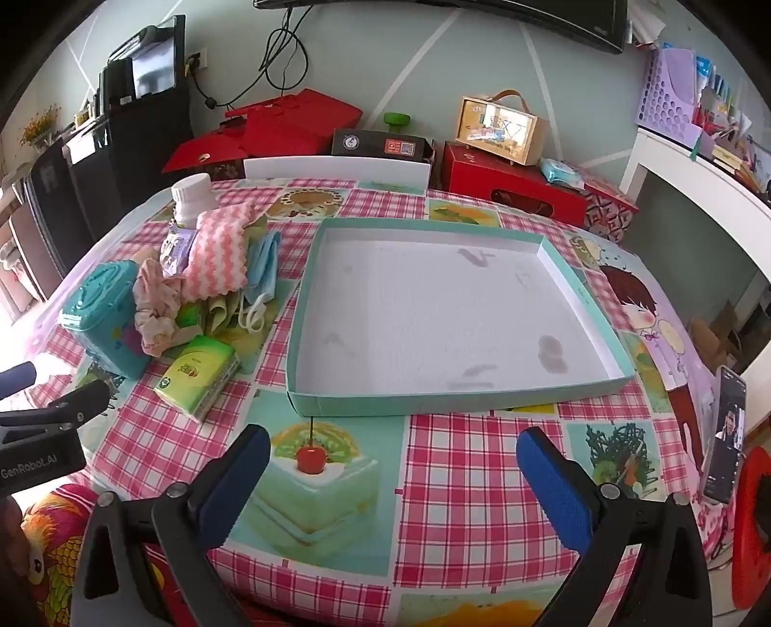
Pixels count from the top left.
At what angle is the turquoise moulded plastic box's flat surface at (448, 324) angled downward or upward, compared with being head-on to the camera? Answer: Upward by 44°
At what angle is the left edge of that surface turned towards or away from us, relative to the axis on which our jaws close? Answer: Towards us by 4°
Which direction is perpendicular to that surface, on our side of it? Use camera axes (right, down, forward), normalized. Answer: [0.06, -0.71, -0.71]
